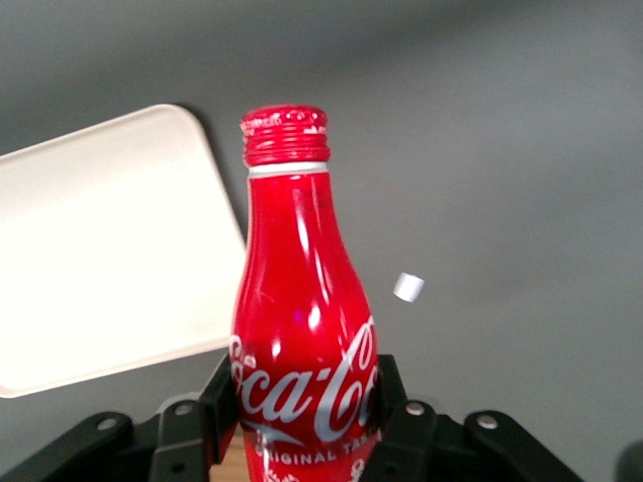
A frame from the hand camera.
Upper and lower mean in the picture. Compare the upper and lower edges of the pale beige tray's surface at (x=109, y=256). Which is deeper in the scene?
Lower
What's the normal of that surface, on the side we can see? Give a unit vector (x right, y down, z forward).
(-0.06, 0.29, -0.96)
